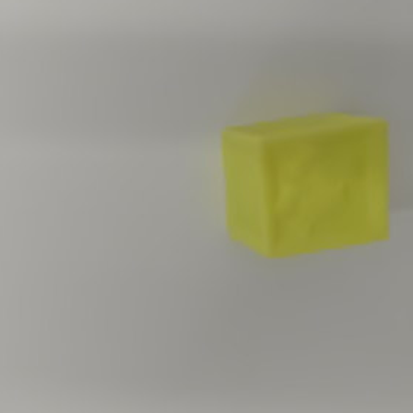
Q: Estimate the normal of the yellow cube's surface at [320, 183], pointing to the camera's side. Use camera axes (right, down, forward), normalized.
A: x=0.34, y=0.15, z=-0.93
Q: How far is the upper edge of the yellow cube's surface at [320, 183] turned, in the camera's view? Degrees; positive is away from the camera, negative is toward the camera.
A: -8
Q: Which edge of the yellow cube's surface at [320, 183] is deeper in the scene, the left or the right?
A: The right edge.
